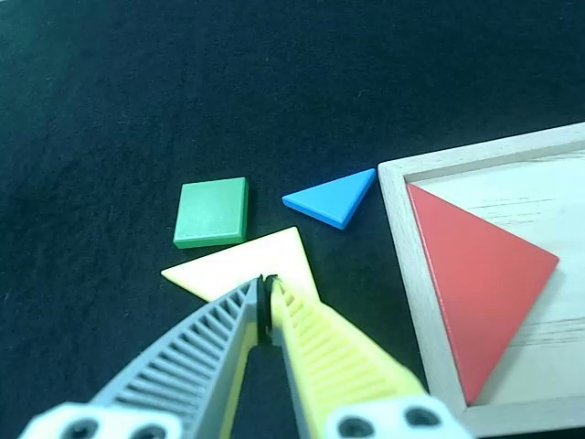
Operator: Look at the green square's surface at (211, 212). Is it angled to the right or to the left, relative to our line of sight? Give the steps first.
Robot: Normal (right, down, forward): x=-0.19, y=-0.50, z=-0.84
Result: left
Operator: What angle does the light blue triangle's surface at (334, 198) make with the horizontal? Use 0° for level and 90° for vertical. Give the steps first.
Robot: Normal (right, down, forward): x=-0.21, y=-0.55, z=-0.81
Up: x=-0.18, y=-0.46, z=-0.87
Result: 6°
